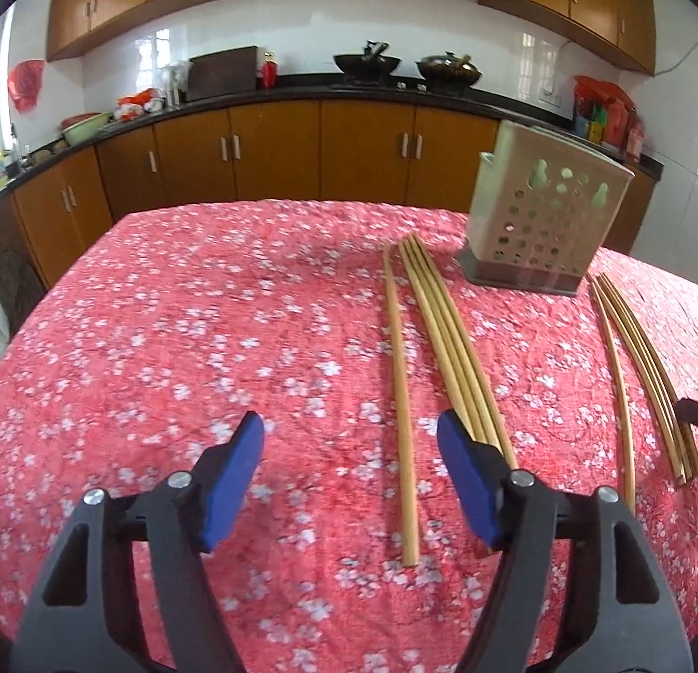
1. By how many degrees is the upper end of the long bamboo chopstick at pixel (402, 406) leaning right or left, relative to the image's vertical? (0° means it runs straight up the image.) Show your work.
Ends: upper (386, 243); lower (410, 566)
Result: 4° left
